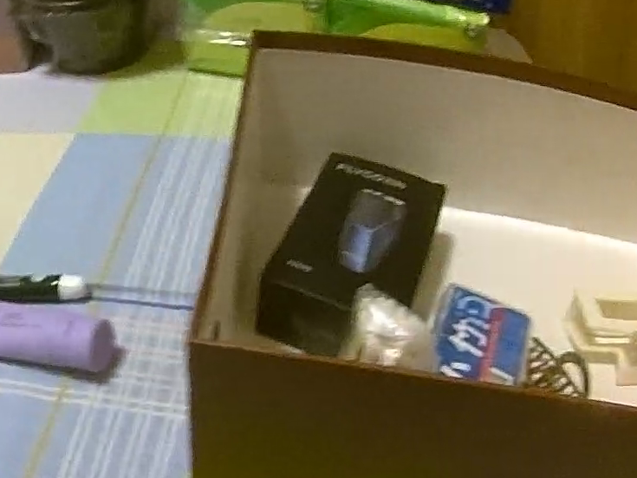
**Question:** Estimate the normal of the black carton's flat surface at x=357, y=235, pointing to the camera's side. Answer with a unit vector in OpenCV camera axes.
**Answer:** (0.11, -0.74, -0.67)

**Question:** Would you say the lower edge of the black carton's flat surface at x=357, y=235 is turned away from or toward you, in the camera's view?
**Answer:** toward

